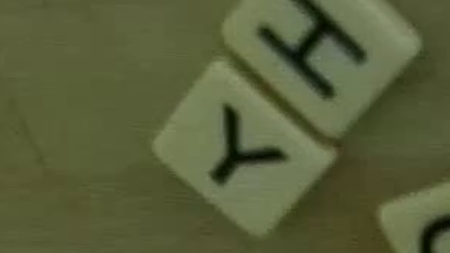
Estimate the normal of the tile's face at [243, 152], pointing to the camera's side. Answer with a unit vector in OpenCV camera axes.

(-0.45, 0.39, -0.81)

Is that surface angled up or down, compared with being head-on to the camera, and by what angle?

Down by 27 deg.

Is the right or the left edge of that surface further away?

Left.

